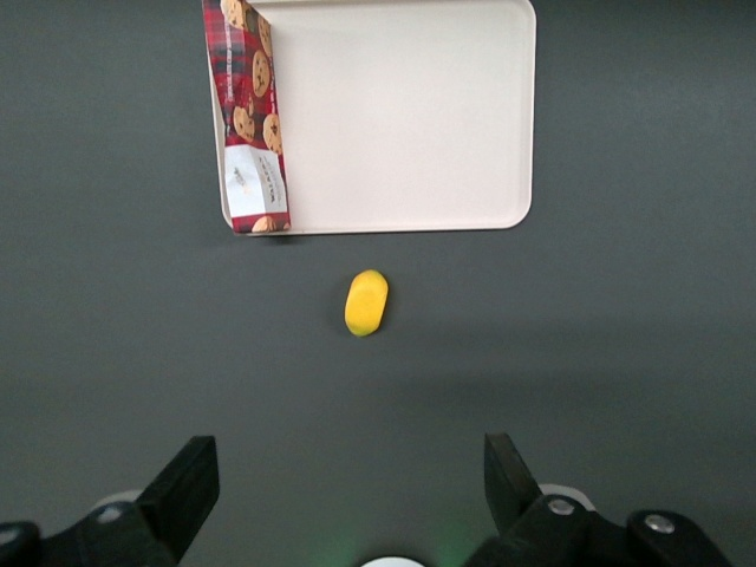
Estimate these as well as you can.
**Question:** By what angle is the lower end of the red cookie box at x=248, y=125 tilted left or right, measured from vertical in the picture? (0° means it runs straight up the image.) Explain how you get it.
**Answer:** Ends: lower x=260, y=233; upper x=234, y=0
Result: Right by 7°

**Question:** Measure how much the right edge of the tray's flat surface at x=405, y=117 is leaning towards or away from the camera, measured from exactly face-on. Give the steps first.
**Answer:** Normal (right, down, forward): x=-0.06, y=0.17, z=-0.98
Result: 0°

